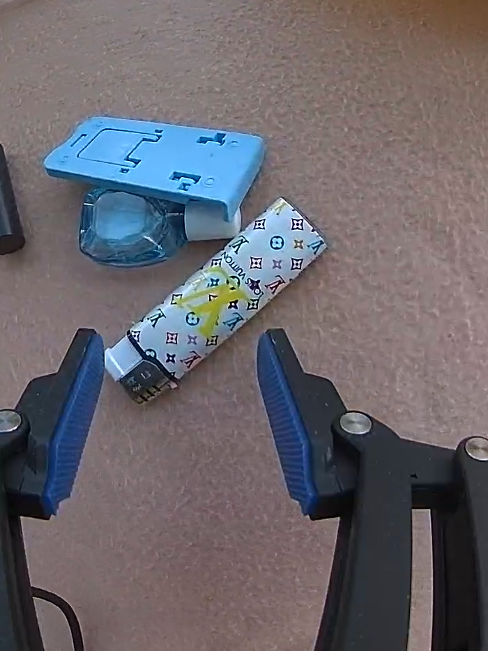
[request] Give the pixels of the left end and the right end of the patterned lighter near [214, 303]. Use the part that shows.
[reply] [118, 384] and [307, 219]
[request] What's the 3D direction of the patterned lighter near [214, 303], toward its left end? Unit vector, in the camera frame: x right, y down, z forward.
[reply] (-0.75, 0.66, 0.08)
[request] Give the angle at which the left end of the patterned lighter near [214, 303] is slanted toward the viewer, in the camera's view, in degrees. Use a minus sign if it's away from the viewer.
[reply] -6
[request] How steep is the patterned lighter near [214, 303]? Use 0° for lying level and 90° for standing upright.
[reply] 1°
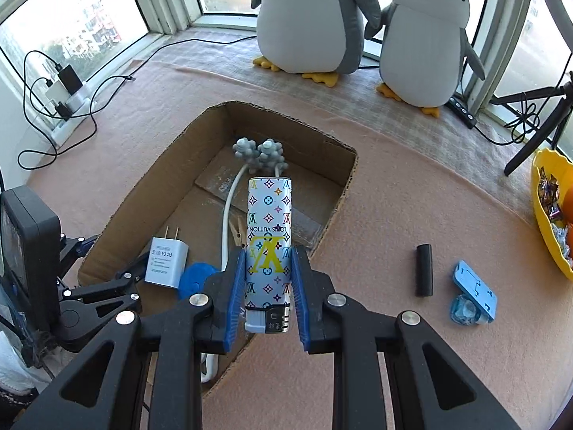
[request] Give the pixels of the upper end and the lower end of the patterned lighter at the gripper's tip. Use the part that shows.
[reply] [271, 177] and [265, 333]
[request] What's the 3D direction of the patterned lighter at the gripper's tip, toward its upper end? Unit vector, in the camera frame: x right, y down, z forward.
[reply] (0.02, -0.99, 0.17)
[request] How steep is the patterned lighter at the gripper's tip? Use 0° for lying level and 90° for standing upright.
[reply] 13°
